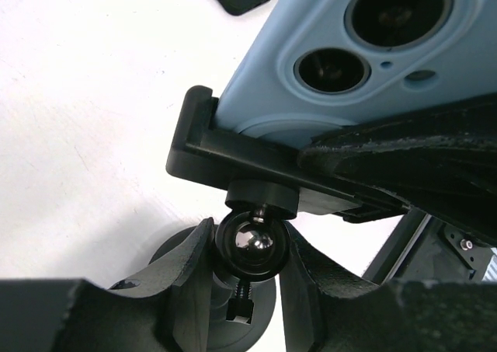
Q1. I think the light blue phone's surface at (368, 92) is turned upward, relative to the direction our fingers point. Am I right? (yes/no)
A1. No.

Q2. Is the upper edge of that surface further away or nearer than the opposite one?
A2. Nearer.

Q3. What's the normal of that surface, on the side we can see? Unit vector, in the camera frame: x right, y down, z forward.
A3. (-0.23, 0.90, -0.37)

